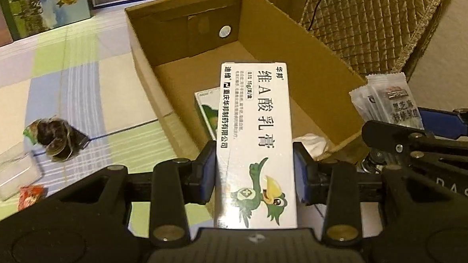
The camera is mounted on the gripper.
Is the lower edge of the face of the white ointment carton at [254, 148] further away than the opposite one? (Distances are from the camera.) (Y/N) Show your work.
Normal (right, down, forward): (-0.06, -0.42, -0.91)
Result: N
